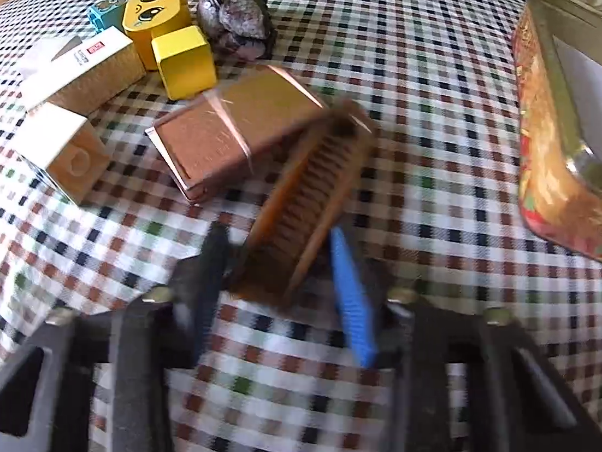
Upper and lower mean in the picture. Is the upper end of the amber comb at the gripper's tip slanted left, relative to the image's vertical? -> No
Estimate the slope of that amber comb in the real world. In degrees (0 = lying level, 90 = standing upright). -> 1 degree
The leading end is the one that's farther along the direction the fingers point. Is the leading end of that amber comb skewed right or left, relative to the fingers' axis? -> Right
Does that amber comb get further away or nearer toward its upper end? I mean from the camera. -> Further away
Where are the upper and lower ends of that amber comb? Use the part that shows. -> (357, 104) and (249, 302)
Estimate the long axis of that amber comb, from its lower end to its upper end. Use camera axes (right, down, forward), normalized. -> [0.44, -0.82, 0.37]
